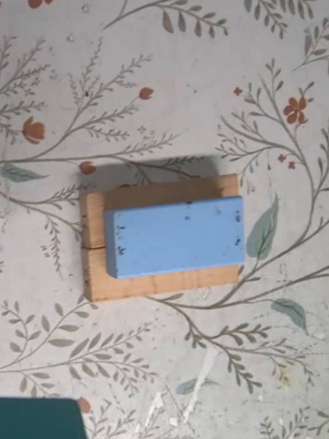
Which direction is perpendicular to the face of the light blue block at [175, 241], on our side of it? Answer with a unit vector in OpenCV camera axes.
[0.42, 0.00, -0.91]

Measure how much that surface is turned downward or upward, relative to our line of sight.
3° downward

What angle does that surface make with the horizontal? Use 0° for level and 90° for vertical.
0°

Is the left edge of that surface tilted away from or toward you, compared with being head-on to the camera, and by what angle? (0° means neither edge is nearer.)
26° toward me

